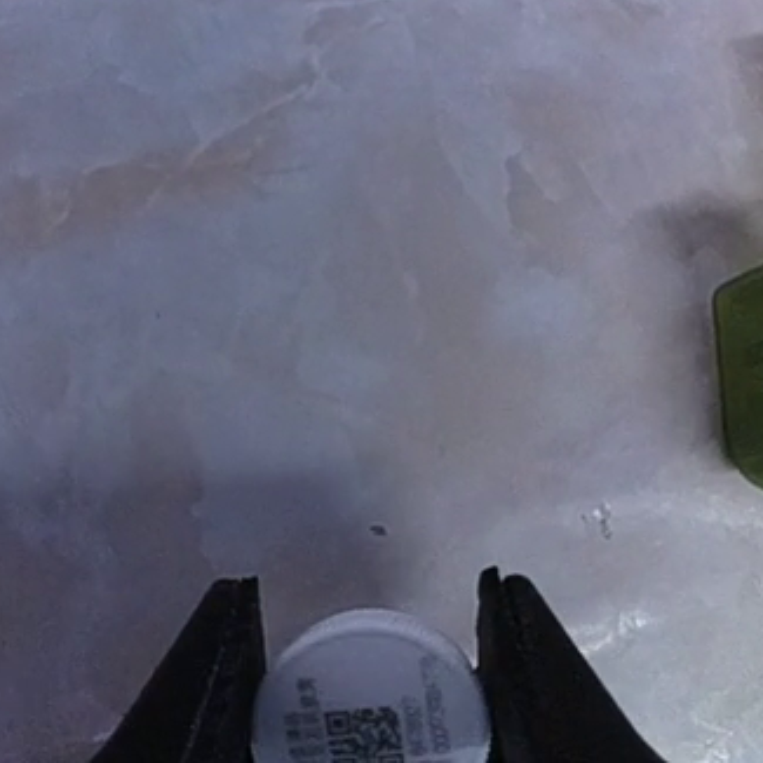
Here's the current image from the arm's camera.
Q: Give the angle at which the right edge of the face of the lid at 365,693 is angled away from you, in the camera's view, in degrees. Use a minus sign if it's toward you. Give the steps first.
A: Normal (right, down, forward): [0.11, -0.35, -0.93]
Result: 6
